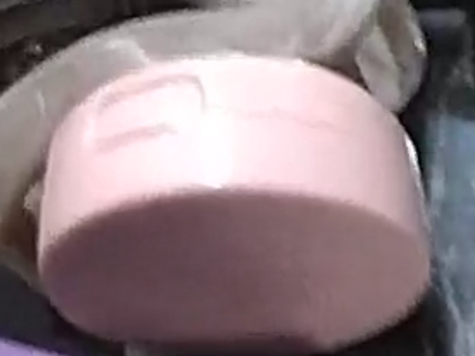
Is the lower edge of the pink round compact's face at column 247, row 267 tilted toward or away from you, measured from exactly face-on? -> away
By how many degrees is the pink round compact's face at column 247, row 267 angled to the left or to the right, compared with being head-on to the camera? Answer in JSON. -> {"direction": "right", "degrees": 3}
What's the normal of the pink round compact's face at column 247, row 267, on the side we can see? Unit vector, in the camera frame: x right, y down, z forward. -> [0.02, 0.83, -0.56]
